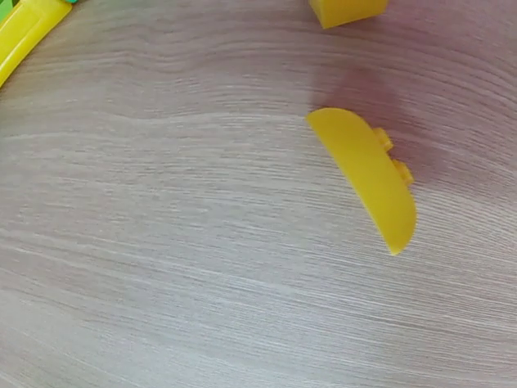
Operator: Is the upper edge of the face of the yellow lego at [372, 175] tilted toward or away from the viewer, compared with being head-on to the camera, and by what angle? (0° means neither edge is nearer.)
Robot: 6 degrees toward.
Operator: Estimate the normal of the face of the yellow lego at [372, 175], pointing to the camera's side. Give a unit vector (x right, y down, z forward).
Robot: [-0.21, 0.17, -0.96]
